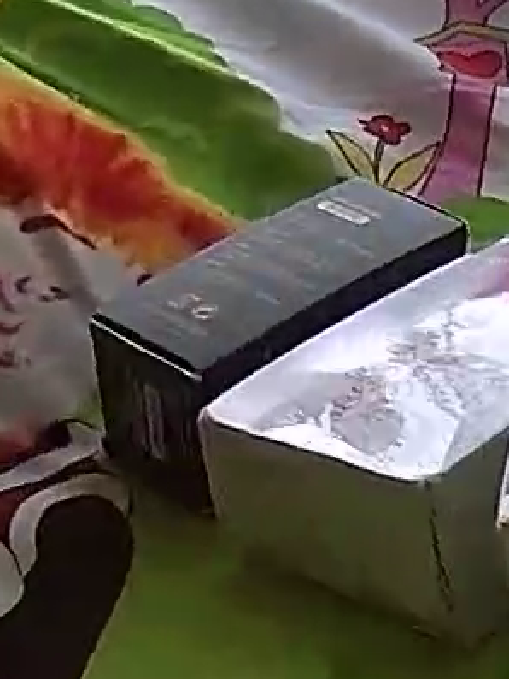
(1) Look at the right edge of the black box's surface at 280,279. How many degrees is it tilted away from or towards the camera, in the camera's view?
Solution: 2° towards the camera
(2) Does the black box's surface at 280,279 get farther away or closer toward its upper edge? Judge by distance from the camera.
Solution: farther away
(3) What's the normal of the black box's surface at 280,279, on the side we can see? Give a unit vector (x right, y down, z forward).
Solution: (-0.05, -0.82, -0.56)
